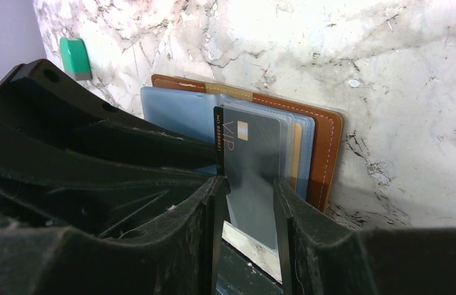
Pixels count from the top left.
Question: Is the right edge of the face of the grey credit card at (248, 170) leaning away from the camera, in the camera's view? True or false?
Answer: False

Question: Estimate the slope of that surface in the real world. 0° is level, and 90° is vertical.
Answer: 3 degrees

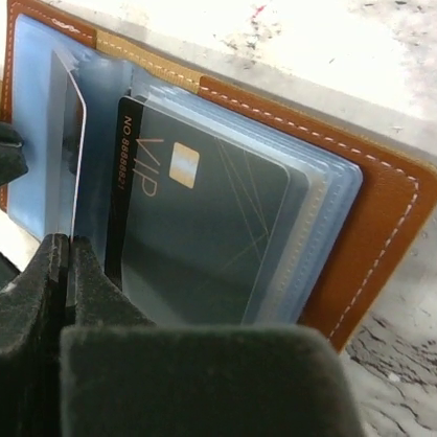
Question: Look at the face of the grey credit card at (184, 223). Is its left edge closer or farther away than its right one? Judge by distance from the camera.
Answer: Farther away

